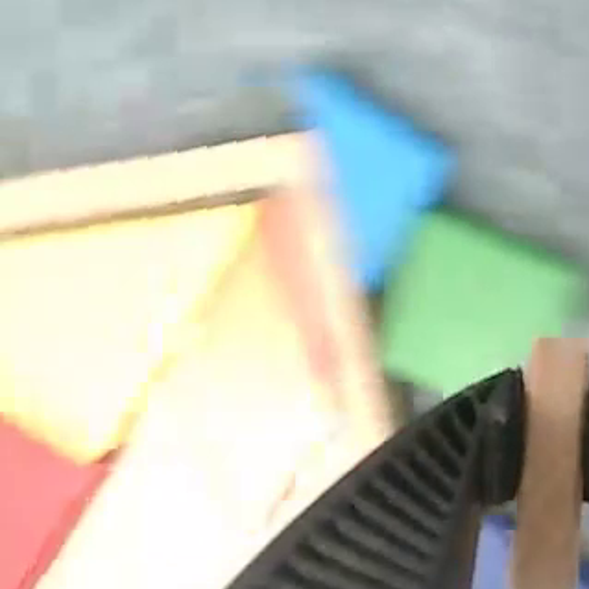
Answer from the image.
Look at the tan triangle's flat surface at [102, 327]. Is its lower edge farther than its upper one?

Yes

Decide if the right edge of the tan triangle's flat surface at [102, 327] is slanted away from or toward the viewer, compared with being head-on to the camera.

Toward the viewer

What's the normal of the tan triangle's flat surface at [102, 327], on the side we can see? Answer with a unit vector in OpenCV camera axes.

x=-0.38, y=0.20, z=-0.90

